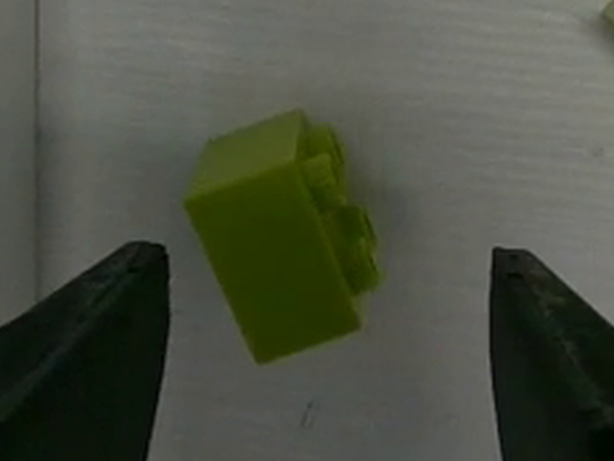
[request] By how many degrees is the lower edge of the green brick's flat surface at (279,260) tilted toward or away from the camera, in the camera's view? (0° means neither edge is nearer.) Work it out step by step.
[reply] Normal (right, down, forward): x=-0.02, y=0.36, z=-0.93
Result: 23 degrees away
